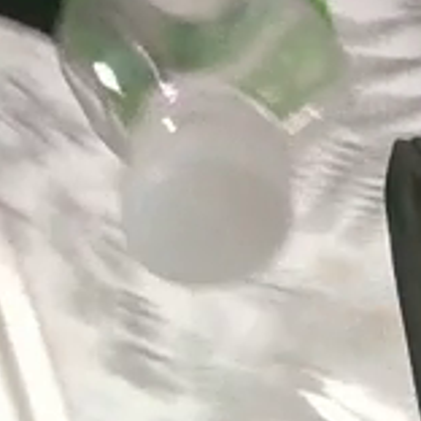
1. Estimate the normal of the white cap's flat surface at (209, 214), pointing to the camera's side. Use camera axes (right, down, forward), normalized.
x=0.02, y=0.41, z=-0.91
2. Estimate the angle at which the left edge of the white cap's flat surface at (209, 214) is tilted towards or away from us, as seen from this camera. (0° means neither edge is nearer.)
1° towards
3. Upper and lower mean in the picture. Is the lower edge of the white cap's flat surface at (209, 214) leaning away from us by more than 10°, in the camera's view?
Yes
